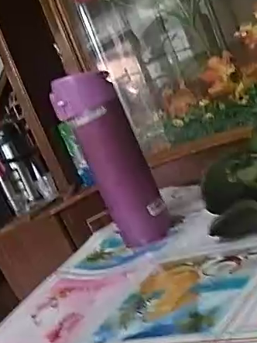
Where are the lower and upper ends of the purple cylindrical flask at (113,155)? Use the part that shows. (153,241) and (76,69)
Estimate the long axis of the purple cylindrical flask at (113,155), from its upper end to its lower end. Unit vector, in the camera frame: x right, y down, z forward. [0.42, 0.90, 0.10]
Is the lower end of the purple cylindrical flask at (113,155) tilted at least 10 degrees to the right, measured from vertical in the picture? yes
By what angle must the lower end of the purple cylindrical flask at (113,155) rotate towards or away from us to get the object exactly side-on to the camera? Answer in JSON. {"turn": "towards", "degrees": 3}
